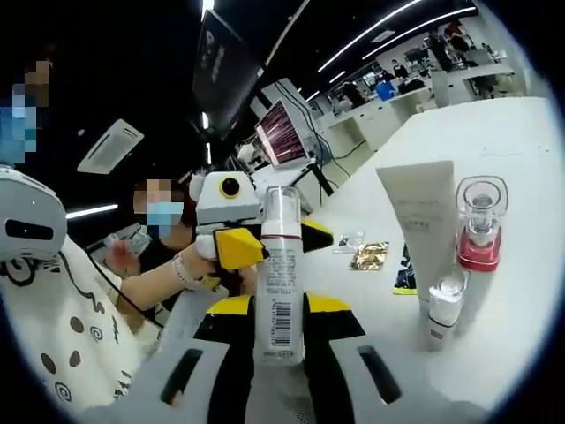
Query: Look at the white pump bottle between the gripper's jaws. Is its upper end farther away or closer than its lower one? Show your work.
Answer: Ends: upper (284,186); lower (279,365)
Axis, lower to upper (right, down, forward): [0.02, -0.88, 0.48]
Result: farther away
